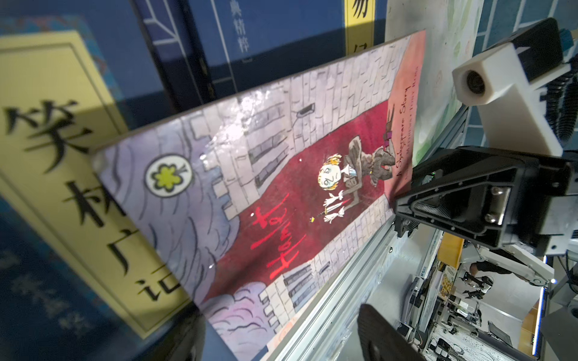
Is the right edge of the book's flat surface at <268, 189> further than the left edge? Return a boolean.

true

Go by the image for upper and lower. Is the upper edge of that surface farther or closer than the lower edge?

closer

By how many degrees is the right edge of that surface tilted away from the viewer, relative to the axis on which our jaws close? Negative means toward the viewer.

38

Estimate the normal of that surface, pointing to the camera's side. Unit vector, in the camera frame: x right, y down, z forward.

x=0.65, y=0.26, z=-0.72

